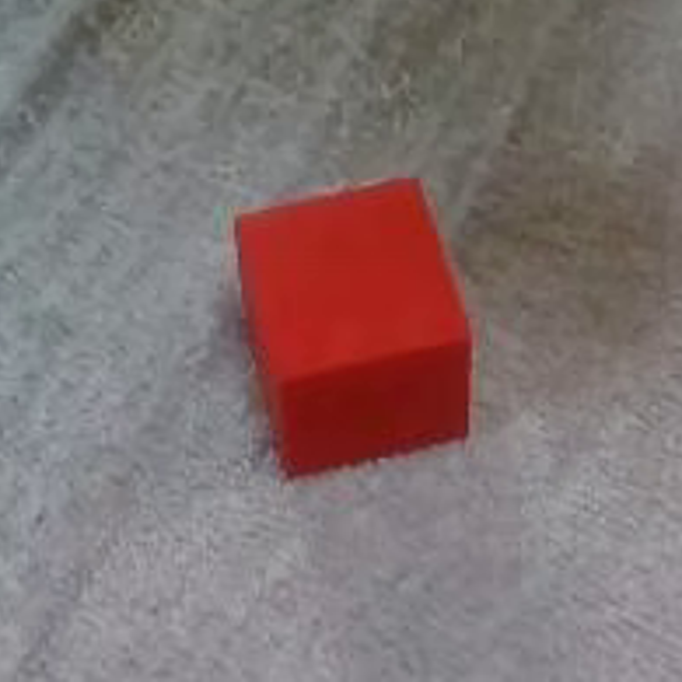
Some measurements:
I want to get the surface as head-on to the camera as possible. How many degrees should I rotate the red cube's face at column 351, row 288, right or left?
turn it 7 degrees right
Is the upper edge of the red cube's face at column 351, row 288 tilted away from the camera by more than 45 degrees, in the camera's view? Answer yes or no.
no
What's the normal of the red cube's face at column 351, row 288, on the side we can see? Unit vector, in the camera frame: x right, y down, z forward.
(-0.10, -0.49, -0.87)
